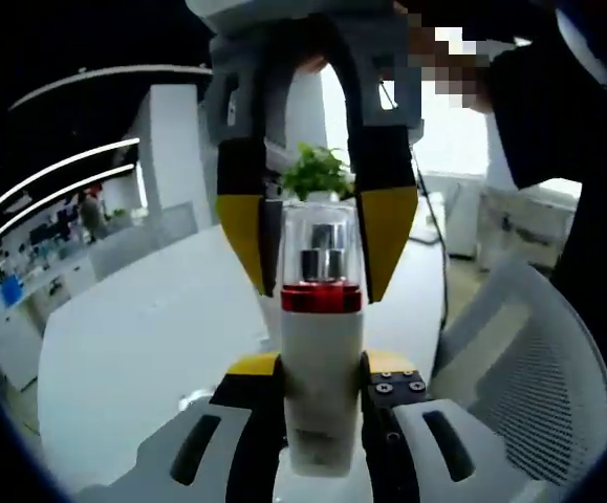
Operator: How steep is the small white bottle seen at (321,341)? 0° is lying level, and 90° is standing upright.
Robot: 61 degrees
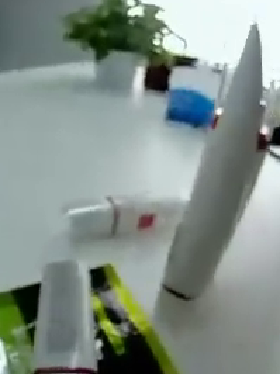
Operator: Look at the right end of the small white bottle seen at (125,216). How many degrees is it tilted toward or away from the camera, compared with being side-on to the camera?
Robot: 22 degrees away from the camera
